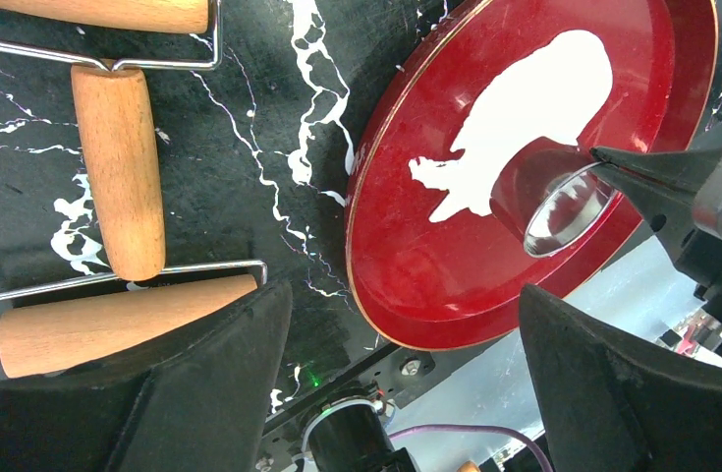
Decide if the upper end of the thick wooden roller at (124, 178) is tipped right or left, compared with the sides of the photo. left
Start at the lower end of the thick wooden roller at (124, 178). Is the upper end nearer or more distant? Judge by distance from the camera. nearer
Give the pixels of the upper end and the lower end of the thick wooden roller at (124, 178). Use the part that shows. (106, 67) and (140, 280)
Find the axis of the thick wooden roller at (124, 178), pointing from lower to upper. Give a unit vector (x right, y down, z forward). (0.15, -0.82, -0.55)
